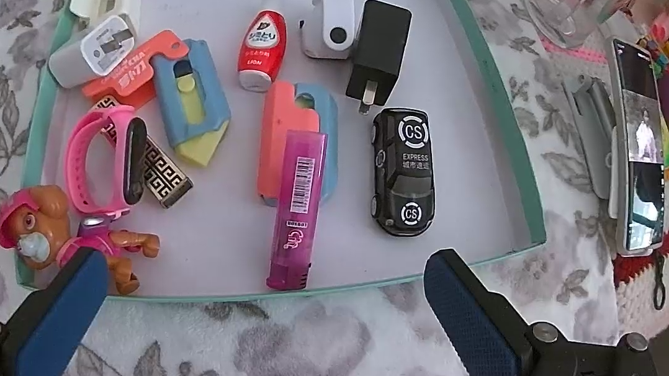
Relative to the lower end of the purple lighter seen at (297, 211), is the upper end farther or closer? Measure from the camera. Closer
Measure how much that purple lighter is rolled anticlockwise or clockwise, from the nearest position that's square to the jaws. Clockwise by 7 deg
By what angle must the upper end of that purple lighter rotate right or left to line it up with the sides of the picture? Turn it left by 8 deg
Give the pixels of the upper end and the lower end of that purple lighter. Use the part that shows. (308, 131) and (285, 290)
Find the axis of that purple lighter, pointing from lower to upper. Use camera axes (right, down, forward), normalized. x=0.14, y=-0.98, z=-0.17
